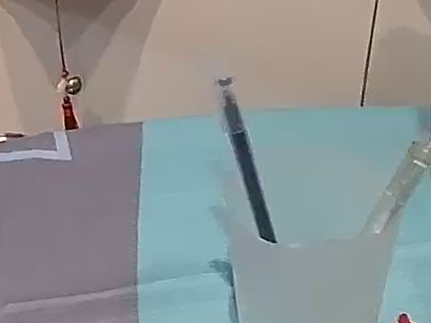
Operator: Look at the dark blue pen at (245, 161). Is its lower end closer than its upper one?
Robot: nope
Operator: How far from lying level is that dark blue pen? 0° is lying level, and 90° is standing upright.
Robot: 62°
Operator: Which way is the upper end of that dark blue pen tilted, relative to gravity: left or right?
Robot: left
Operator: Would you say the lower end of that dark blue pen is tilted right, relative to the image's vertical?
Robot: yep
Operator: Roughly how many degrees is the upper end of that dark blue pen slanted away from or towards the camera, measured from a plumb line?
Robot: 24° away
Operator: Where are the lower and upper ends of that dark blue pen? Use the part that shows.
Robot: (270, 245) and (222, 77)
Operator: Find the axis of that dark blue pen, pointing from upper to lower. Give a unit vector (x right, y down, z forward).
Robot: [0.30, 0.94, 0.15]
